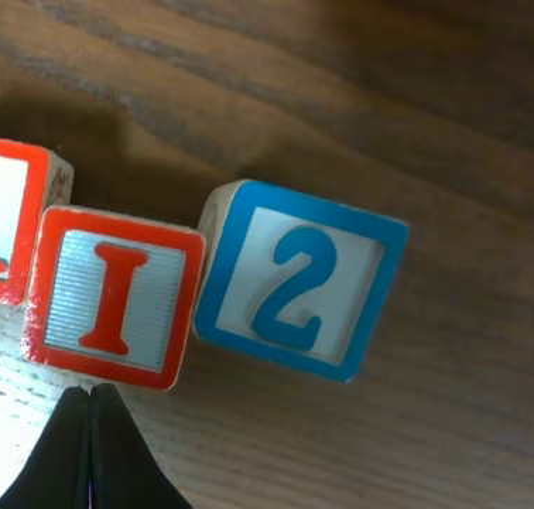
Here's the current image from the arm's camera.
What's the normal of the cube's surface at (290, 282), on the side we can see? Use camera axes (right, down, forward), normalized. x=0.26, y=0.09, z=-0.96
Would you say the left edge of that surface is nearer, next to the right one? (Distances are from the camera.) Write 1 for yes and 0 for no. 1
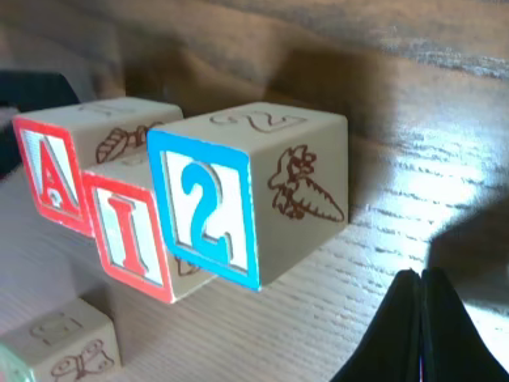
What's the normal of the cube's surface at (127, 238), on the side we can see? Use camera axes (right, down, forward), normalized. x=-0.71, y=0.33, z=-0.62
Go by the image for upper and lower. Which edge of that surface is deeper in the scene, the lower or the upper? lower
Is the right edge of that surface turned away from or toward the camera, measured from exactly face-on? toward
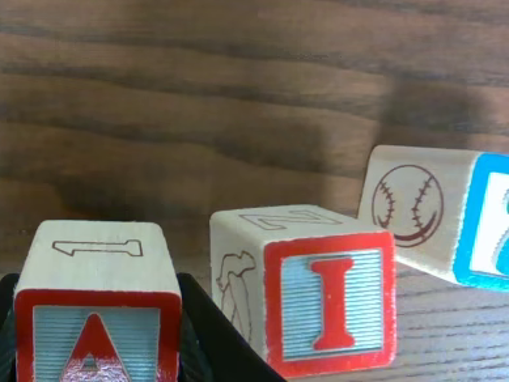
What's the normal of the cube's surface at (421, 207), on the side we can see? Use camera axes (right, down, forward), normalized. x=-0.87, y=-0.16, z=-0.46
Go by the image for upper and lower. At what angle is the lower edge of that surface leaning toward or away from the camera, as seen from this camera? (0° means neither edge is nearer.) toward by 11°
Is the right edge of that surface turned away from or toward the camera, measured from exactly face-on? toward
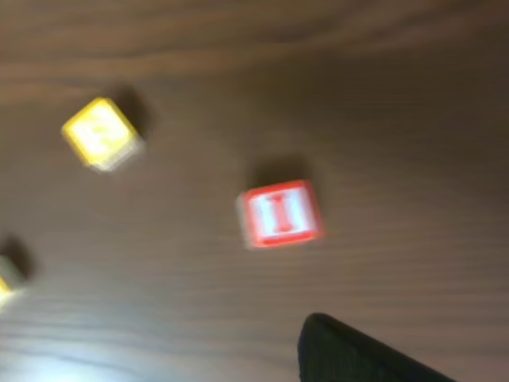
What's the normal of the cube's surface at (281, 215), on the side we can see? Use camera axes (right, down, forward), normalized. x=0.05, y=-0.09, z=-0.99
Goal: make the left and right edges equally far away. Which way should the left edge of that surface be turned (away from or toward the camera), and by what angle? turn it away from the camera by 6°
